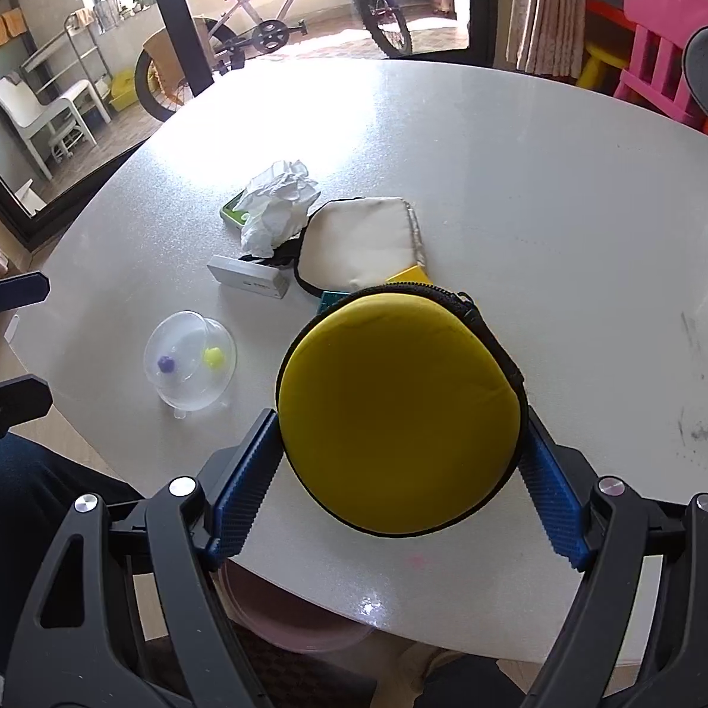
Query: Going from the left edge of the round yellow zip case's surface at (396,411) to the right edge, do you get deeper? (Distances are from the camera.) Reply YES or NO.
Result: NO
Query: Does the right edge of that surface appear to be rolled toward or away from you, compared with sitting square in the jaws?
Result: Toward
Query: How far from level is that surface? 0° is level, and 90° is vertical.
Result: 26°
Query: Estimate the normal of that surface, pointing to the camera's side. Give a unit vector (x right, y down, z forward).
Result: x=-0.31, y=0.02, z=-0.95
